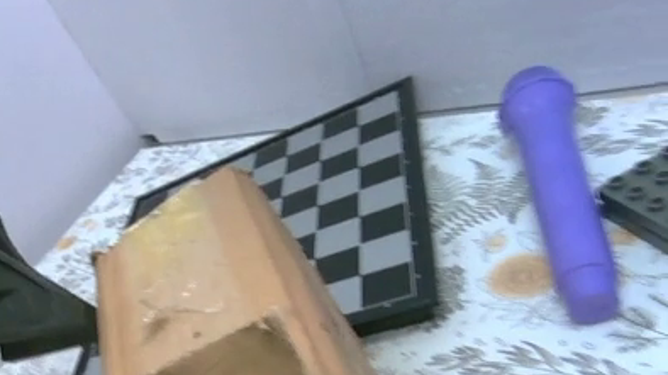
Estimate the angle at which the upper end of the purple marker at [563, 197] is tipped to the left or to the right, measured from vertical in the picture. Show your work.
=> Ends: upper [526, 69]; lower [599, 322]
Result: Left by 16°
